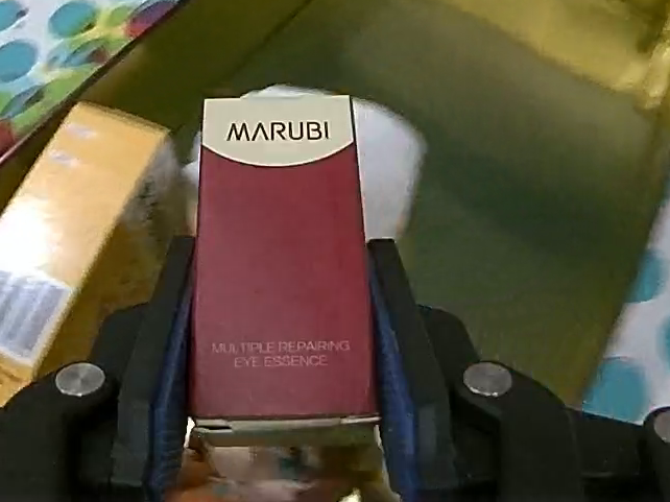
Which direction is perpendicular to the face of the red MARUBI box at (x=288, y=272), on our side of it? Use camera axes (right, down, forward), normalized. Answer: x=0.06, y=-0.40, z=-0.92
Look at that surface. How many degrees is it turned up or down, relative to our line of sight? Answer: 21 degrees up
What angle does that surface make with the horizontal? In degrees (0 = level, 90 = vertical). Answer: 3 degrees
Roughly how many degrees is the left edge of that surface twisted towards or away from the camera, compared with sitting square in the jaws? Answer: 1 degree away from the camera
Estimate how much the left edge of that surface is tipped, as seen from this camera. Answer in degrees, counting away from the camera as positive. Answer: 0
